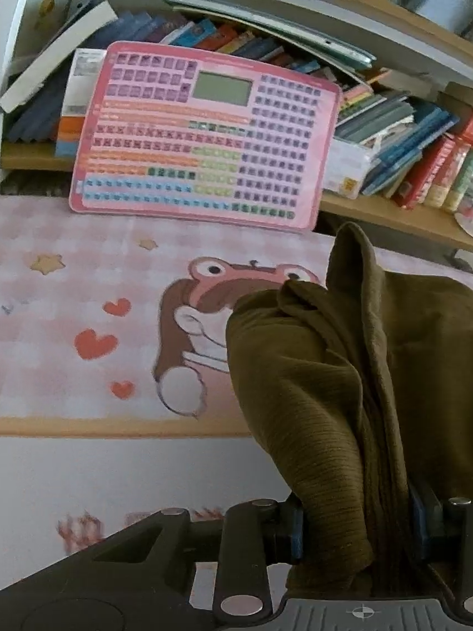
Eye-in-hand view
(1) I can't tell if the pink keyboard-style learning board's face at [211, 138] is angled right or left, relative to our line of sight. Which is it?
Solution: right
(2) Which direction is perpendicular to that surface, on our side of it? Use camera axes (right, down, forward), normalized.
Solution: (0.24, 0.21, -0.95)
